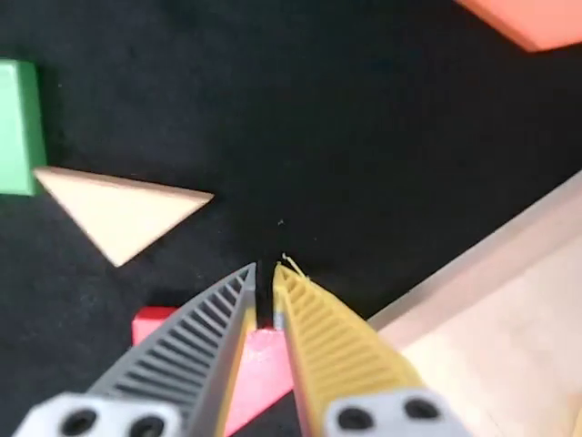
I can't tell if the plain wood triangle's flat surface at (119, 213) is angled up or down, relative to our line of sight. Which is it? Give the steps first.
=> Normal (right, down, forward): (-0.03, 0.30, -0.95)
Result: down
